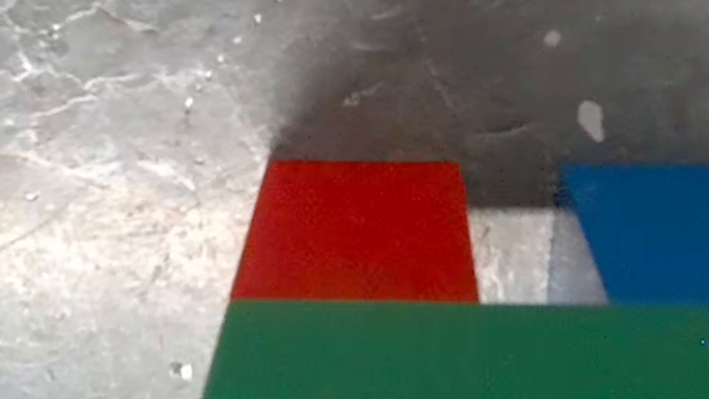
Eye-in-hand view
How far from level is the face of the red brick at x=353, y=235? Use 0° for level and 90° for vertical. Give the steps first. Normal (right, down, forward): [0.00, -0.85, -0.52]
Up: [-0.05, 0.46, -0.89]
Result: 86 degrees
